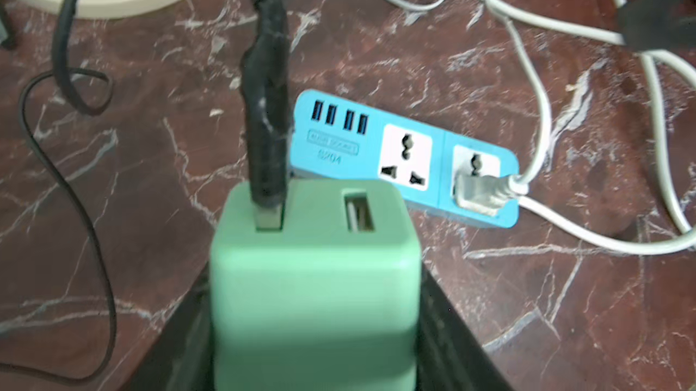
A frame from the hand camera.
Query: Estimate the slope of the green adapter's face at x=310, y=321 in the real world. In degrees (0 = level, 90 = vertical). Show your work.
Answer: Normal (right, down, forward): [0.11, 0.48, -0.87]
Up: [0.26, -0.05, -0.96]
Result: 32 degrees
